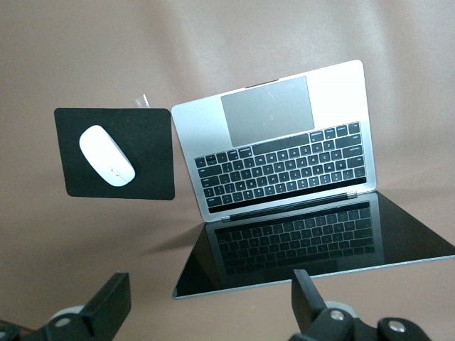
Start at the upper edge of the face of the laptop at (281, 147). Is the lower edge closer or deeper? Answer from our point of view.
Deeper.

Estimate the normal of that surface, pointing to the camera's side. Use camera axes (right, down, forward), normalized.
(-0.09, 0.26, -0.96)

